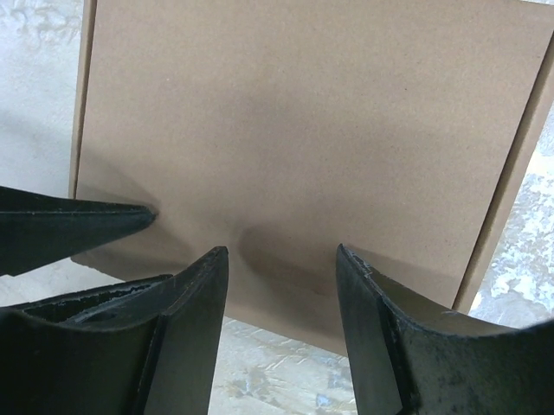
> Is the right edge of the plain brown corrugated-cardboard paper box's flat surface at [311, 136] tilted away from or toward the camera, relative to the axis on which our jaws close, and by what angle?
Toward by 13 degrees
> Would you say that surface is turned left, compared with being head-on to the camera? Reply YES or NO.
YES
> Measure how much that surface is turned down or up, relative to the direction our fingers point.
Up by 40 degrees
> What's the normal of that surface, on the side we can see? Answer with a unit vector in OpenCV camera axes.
x=-0.24, y=0.17, z=-0.96
